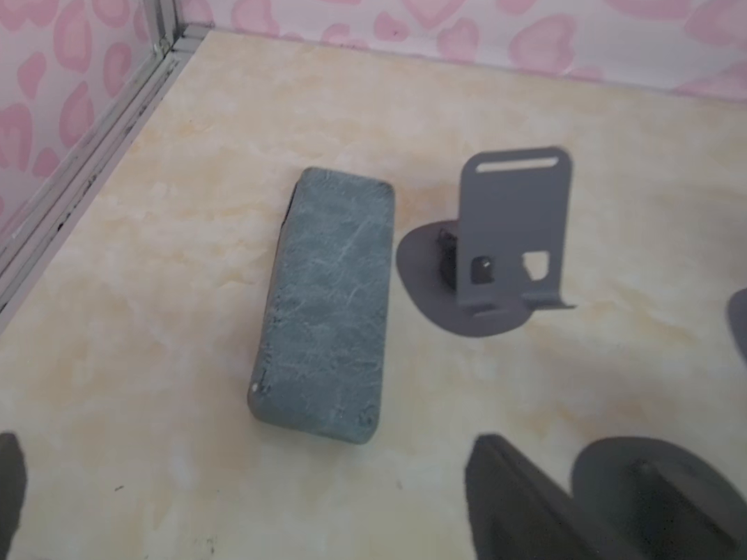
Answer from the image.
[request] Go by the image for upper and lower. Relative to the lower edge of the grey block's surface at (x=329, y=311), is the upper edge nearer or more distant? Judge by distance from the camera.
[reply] more distant
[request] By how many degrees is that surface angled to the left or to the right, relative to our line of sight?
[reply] 11 degrees to the right
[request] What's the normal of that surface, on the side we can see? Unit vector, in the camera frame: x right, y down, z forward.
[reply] [0.24, -0.52, -0.82]
